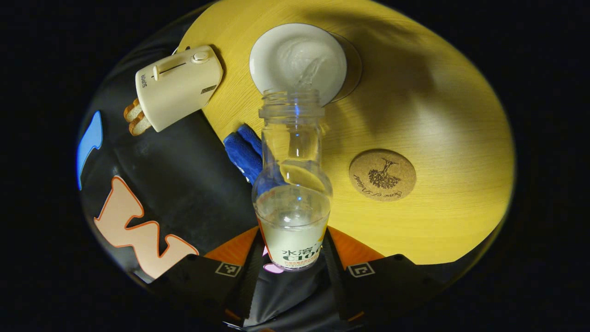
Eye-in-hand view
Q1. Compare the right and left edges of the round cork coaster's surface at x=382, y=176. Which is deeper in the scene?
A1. Left.

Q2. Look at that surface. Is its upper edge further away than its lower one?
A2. No.

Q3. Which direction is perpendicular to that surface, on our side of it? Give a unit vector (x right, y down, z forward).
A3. x=-0.58, y=0.55, z=-0.60

